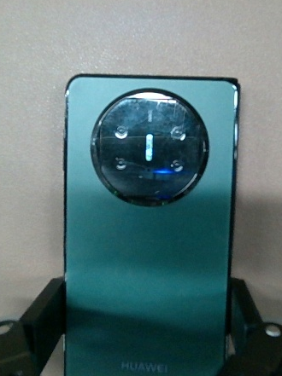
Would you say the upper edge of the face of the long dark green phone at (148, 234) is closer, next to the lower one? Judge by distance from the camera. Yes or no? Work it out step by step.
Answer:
Normal (right, down, forward): (-0.11, 0.10, -0.99)
Result: yes
